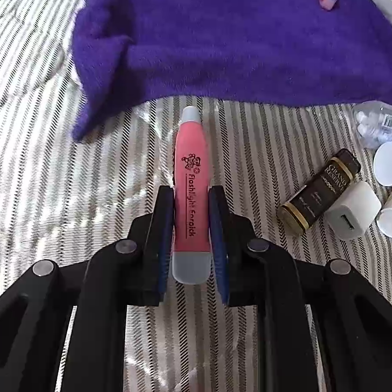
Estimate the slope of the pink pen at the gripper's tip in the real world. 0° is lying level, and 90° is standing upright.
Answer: 2 degrees
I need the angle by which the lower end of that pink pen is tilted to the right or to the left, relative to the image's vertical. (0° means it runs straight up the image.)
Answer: 1 degree right
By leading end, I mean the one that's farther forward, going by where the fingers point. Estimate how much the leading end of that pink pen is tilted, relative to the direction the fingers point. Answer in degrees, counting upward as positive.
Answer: 43
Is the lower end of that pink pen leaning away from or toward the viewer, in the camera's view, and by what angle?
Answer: 19 degrees toward
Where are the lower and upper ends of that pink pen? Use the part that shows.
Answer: 194,284 and 189,106
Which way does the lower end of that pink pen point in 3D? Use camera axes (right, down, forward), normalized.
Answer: x=0.03, y=0.96, z=-0.28
